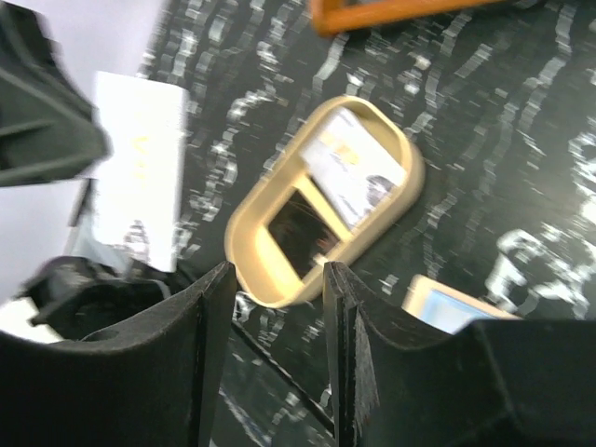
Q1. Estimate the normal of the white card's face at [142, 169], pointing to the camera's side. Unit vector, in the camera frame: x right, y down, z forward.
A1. x=-0.42, y=0.22, z=-0.88

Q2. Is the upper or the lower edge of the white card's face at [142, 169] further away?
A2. the lower edge

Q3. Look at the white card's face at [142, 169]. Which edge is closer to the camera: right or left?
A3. the right edge

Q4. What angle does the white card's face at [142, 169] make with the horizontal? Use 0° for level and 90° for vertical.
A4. 22°

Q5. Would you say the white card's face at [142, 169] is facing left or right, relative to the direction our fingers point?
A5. left

